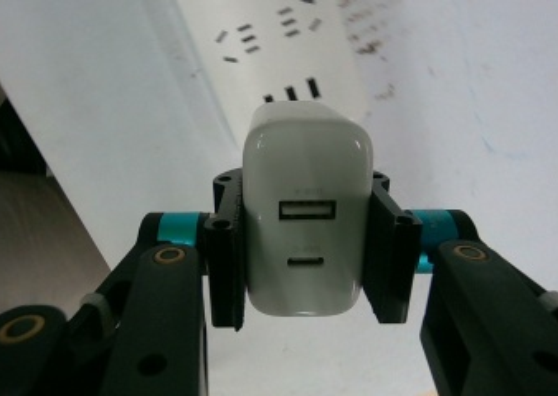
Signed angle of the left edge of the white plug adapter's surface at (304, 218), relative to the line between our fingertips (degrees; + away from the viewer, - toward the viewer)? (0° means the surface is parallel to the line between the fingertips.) 1
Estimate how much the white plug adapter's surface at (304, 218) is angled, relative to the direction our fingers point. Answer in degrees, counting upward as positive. 1
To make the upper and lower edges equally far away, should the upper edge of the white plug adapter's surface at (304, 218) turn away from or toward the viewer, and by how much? turn it away from the viewer by 20 degrees
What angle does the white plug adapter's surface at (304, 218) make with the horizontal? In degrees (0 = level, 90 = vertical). 4 degrees
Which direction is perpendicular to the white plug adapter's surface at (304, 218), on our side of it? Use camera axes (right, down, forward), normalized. (0.03, 0.28, -0.96)
